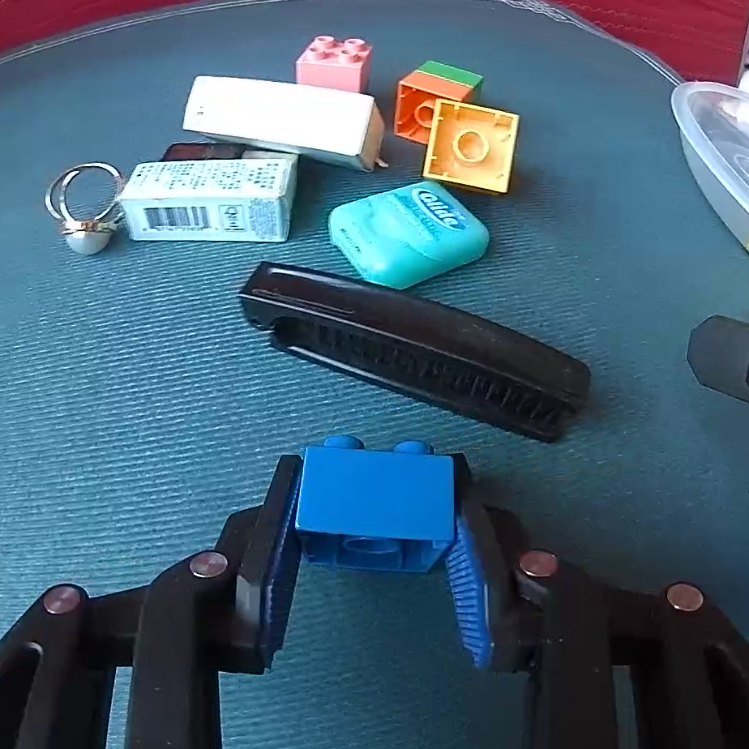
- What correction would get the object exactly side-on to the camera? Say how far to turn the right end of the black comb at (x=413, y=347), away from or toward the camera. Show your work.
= Ends: right (x=583, y=409); left (x=242, y=286)
Axis, left to right (right, down, forward): (0.93, 0.35, -0.14)
Result: Turn it away from the camera by 5°.
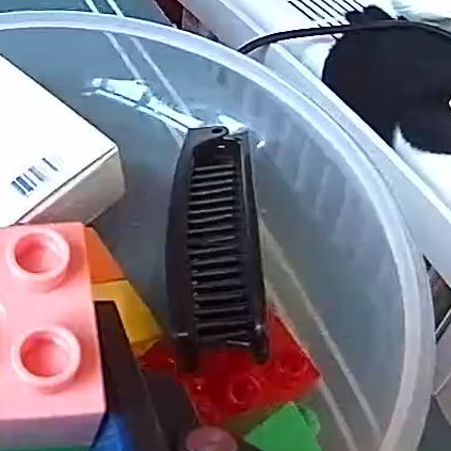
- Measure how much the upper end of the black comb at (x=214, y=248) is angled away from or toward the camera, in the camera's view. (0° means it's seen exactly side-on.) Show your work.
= Ends: upper (x=207, y=127); lower (x=215, y=368)
Axis, lower to upper (right, down, forward): (-0.05, -0.64, 0.76)
Result: Away by 50°.
